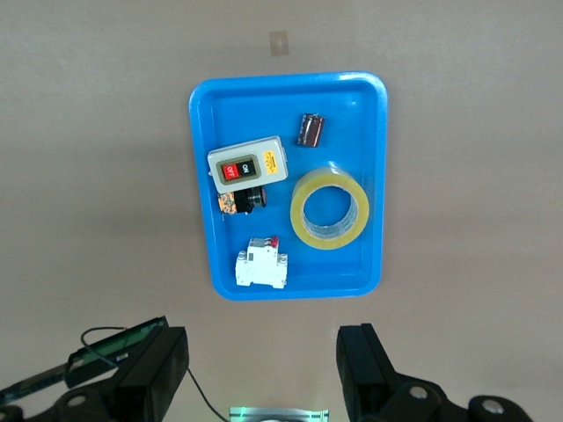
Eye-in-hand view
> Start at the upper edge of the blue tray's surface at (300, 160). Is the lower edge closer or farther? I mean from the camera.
farther
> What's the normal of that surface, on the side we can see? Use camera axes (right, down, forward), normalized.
x=-0.02, y=0.31, z=-0.95
